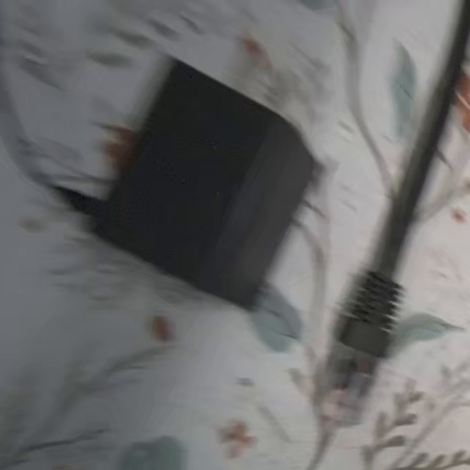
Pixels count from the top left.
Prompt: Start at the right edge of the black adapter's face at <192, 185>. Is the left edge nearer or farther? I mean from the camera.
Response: Farther

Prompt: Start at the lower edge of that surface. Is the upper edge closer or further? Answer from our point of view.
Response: Further

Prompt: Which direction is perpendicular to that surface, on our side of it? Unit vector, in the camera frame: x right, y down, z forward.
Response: (-0.44, -0.28, -0.85)

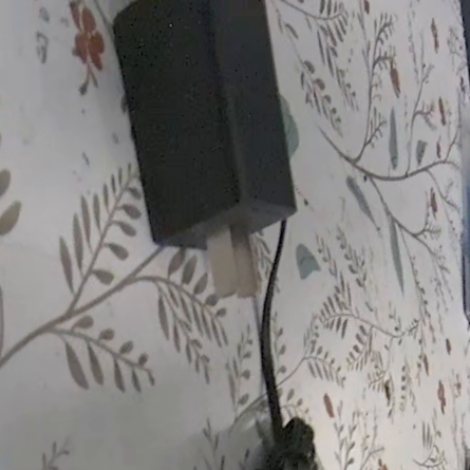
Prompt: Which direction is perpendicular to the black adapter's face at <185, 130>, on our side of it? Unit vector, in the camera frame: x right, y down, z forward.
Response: (-0.44, -0.10, -0.89)

